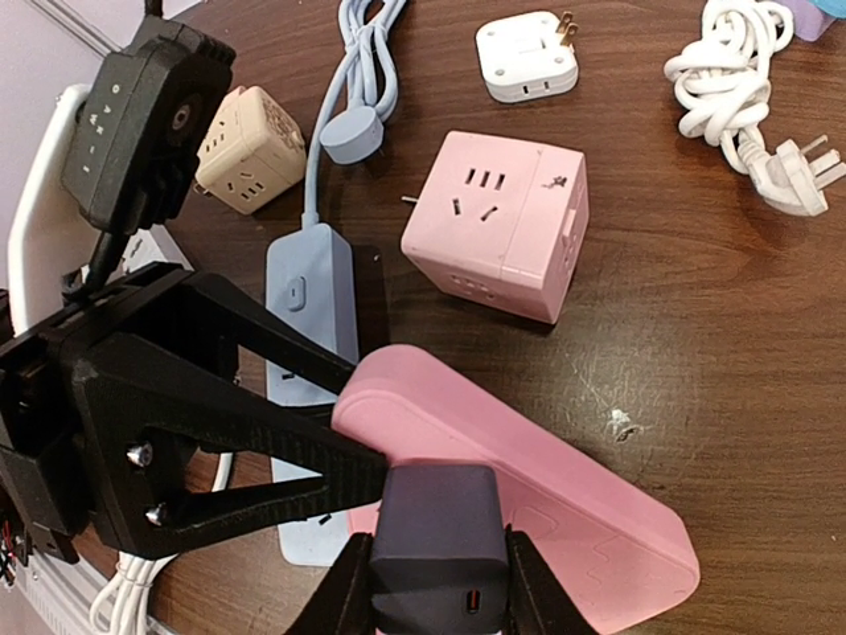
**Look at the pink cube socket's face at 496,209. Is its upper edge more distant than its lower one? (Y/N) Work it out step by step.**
Normal (right, down, forward): (-0.36, -0.25, -0.90)
Result: Y

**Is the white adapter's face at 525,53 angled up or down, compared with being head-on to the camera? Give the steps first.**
Normal (right, down, forward): (-0.35, -0.25, -0.90)
Result: up

